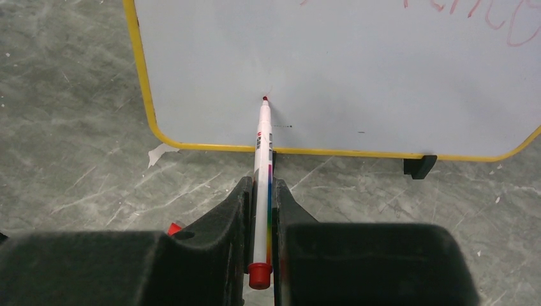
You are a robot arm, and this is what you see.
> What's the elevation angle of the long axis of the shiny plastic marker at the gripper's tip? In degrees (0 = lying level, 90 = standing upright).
40 deg.
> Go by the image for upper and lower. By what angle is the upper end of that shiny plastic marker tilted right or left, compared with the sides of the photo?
Right by 2 deg.
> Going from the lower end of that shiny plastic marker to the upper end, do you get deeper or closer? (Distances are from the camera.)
Deeper.
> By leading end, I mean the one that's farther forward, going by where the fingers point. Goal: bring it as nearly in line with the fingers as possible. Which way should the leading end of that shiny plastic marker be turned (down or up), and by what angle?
Turn it up by 9 deg.
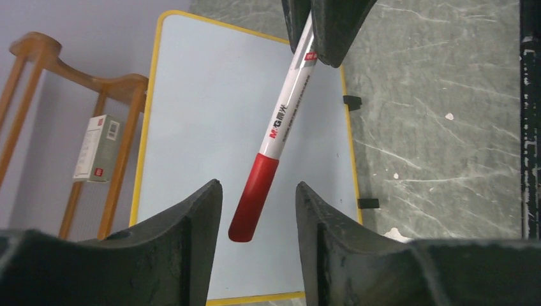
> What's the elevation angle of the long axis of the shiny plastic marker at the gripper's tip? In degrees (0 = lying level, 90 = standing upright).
9 deg.
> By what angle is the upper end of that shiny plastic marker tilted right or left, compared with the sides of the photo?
Right by 20 deg.
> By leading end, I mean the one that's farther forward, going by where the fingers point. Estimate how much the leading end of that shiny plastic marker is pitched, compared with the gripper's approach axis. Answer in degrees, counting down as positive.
-45
